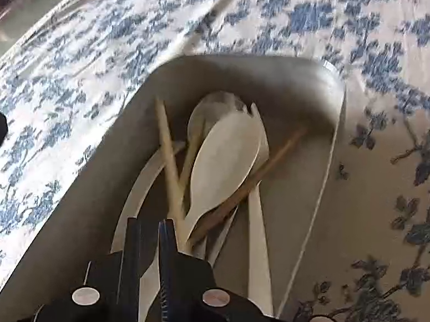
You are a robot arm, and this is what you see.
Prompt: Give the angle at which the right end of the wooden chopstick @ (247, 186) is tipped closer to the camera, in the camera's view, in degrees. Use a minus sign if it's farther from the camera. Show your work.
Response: Ends: right (305, 126); left (187, 243)
Axis, left to right (right, down, forward): x=0.69, y=-0.61, z=0.38
Result: -25

